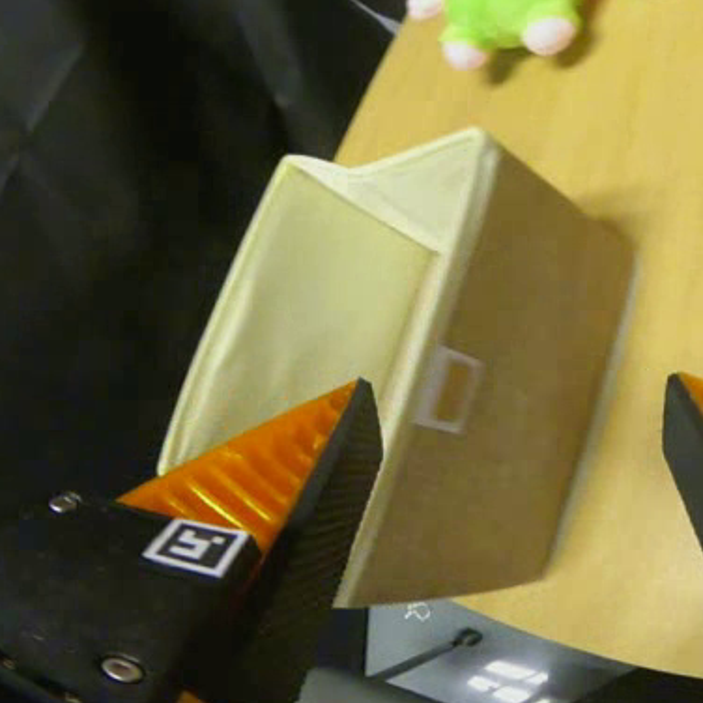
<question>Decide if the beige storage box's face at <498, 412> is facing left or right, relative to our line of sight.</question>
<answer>Right.</answer>
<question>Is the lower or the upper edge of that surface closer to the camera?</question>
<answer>Upper.</answer>
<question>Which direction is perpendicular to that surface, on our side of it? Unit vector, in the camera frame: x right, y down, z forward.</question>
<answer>x=0.62, y=0.18, z=-0.76</answer>
